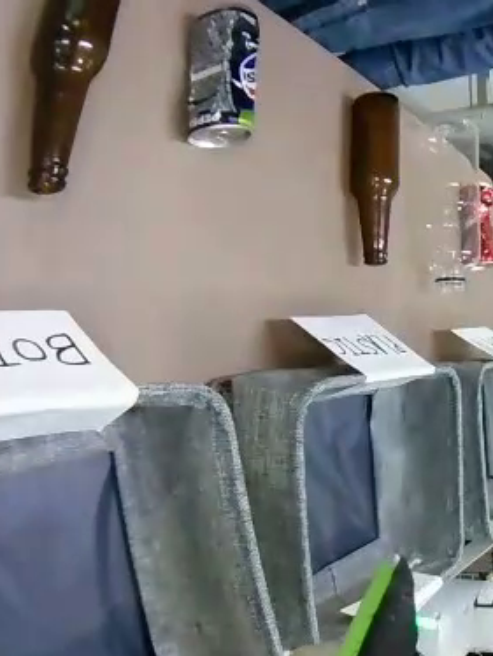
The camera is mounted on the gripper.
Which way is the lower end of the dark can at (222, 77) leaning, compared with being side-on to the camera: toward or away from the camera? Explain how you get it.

Ends: lower (222, 147); upper (226, 8)
Axis, upper to lower (right, down, forward): [0.12, 0.99, -0.09]
Result: Toward the camera

